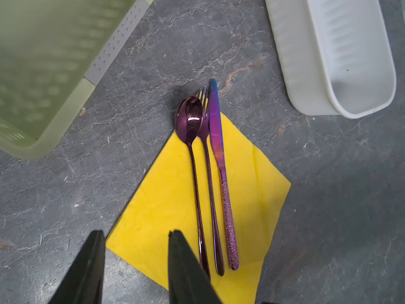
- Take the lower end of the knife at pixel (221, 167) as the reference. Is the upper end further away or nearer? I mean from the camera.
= nearer
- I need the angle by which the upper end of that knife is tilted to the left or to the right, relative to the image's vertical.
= 8° left
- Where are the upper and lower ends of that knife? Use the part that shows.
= (209, 80) and (235, 270)
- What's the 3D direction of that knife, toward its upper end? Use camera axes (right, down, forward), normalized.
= (-0.11, -0.99, -0.10)
